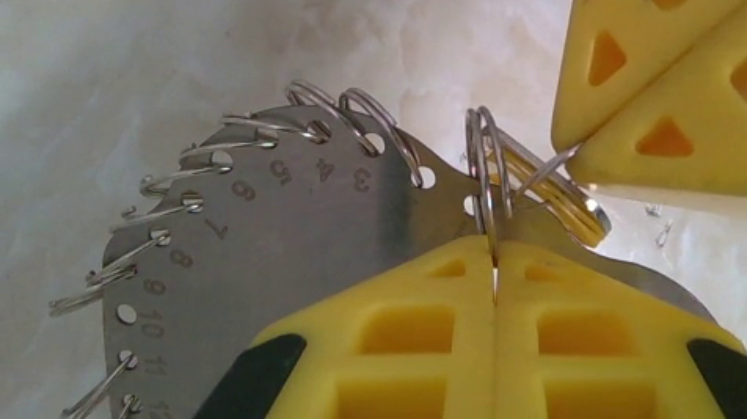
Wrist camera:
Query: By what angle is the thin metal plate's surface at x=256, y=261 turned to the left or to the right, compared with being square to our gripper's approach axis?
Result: to the left by 6°
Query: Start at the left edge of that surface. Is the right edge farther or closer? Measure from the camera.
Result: closer
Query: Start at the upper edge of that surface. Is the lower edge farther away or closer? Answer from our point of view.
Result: farther away
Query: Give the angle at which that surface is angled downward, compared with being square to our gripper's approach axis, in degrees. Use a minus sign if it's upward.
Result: -16
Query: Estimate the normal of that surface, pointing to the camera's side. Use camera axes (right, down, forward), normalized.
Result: (-0.29, 0.41, -0.87)
